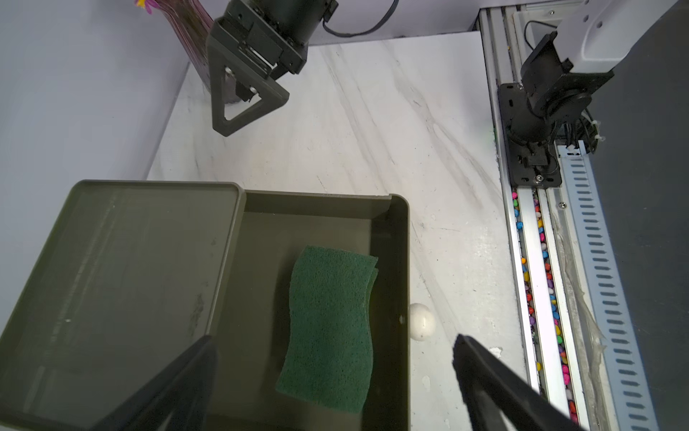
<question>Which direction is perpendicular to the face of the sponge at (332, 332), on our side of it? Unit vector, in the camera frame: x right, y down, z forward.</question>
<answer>(-0.09, -0.32, -0.94)</answer>
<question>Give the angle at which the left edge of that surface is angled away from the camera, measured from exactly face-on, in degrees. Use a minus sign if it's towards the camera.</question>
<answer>8</answer>
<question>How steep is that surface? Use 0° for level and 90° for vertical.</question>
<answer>2°</answer>
